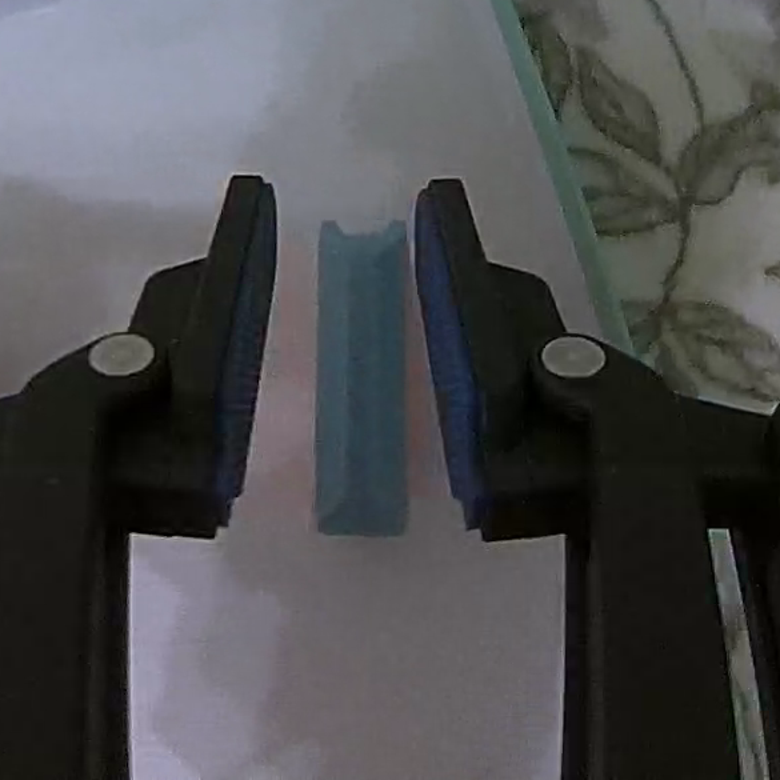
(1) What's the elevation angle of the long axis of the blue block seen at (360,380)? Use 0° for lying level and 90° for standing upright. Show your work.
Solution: Ends: upper (361,223); lower (358,536)
Axis, lower to upper (right, down, forward): x=0.00, y=-1.00, z=0.09
Up: x=-0.05, y=-0.07, z=-1.00
Result: 1 deg.
